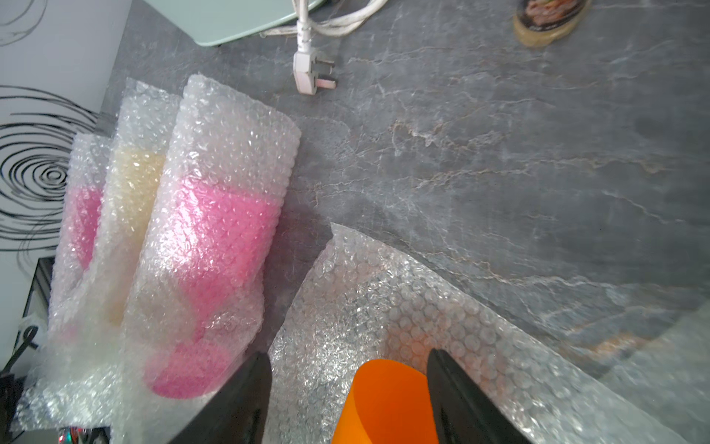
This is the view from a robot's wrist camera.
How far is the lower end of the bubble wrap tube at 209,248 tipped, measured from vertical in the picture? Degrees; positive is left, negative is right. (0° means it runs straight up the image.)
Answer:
11
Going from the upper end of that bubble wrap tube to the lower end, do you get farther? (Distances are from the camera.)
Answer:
Yes.
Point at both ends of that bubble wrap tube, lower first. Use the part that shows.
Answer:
170,441 and 241,92
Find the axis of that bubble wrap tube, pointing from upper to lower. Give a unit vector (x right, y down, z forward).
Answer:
(-0.30, 0.94, 0.17)
